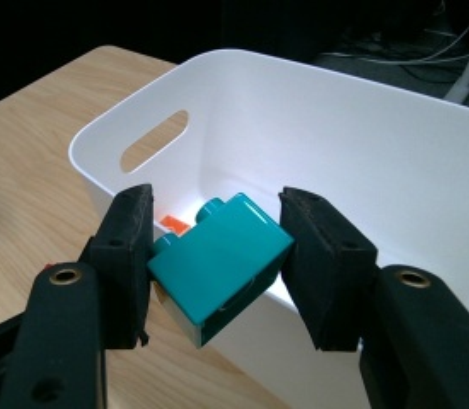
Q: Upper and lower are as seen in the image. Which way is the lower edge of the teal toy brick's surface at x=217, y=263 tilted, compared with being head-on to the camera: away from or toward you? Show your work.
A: Normal (right, down, forward): (0.02, -0.53, -0.85)
Result: Toward.
